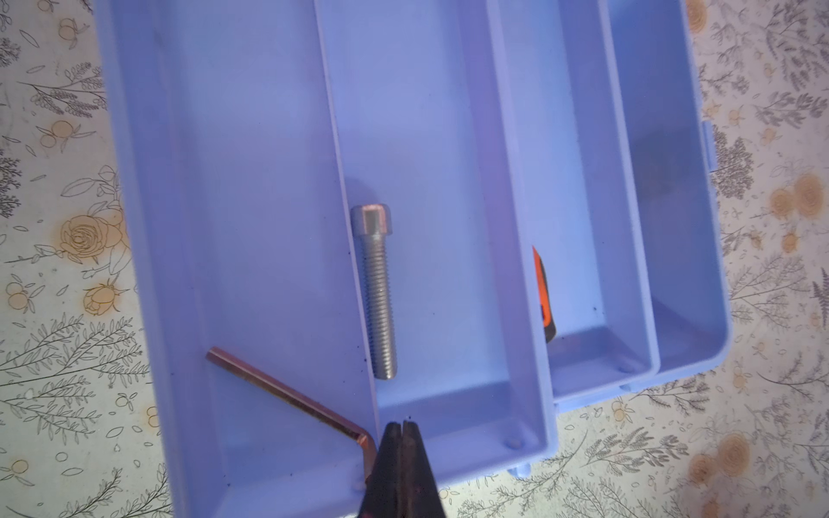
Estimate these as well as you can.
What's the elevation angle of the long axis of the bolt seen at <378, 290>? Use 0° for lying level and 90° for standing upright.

5°

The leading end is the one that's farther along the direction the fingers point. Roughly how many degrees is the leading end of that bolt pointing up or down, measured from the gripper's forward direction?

up by 67°

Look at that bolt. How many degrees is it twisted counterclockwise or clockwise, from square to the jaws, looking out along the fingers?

counterclockwise by 5°

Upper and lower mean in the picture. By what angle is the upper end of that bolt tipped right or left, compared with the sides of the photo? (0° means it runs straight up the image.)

left by 4°

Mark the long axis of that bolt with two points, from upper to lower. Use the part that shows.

<371, 204> and <384, 380>

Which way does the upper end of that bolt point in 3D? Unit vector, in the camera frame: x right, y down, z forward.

(-0.08, -1.00, -0.04)

